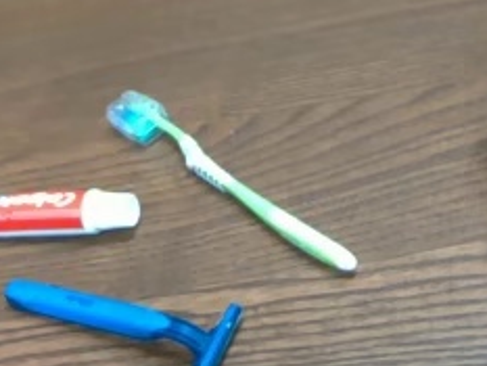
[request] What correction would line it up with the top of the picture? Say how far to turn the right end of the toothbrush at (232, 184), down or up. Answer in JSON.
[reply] {"turn": "up", "degrees": 37}
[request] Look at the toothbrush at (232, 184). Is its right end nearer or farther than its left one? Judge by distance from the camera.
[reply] nearer
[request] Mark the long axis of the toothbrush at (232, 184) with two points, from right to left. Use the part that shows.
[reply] (352, 274) and (116, 97)
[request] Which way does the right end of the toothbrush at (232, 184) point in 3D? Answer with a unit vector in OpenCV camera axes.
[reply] x=0.61, y=0.44, z=-0.66
